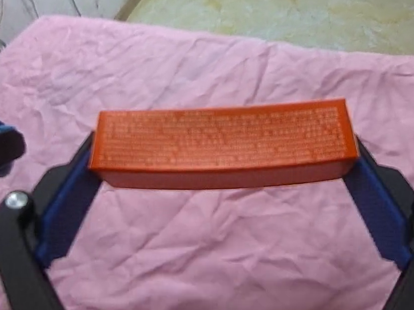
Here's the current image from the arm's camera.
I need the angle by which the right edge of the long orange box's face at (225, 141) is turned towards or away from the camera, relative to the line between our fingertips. towards by 3°
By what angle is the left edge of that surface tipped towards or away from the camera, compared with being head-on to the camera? away by 3°
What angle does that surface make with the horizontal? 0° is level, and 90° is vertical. 13°
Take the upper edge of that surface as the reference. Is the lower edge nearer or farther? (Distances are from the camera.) nearer
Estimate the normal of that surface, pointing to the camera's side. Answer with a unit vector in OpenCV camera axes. [-0.10, -0.32, -0.94]
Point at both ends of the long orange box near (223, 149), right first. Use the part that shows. (357, 135) and (89, 151)
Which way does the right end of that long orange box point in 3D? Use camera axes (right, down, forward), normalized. [0.99, -0.05, -0.09]
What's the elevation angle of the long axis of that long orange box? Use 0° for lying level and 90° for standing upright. 6°
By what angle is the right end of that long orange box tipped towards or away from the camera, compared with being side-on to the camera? towards by 2°
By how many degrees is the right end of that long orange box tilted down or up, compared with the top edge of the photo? up by 4°
